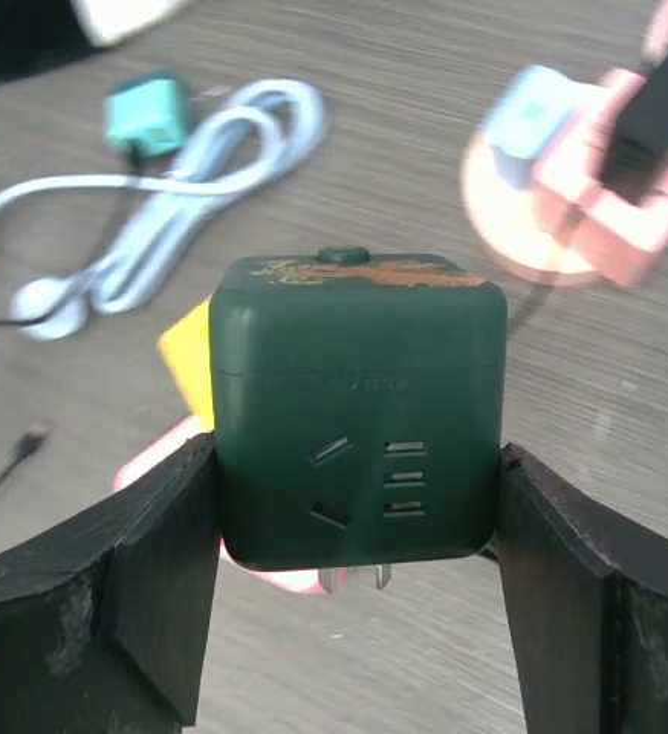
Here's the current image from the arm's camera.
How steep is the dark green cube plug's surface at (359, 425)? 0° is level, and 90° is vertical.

28 degrees

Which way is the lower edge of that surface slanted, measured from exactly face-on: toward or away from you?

Away

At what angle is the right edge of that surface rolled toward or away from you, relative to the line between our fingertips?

6 degrees away

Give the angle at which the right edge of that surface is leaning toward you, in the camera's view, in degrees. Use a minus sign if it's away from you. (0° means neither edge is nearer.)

-5

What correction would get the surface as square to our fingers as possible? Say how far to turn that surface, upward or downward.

Turn it 37 degrees down

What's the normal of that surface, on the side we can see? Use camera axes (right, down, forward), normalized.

[0.04, 0.22, -0.97]

